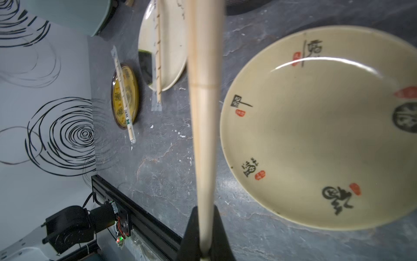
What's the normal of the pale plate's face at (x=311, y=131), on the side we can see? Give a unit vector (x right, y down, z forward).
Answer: [-0.64, 0.10, -0.76]
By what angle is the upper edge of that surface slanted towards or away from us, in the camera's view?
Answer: 6° towards us
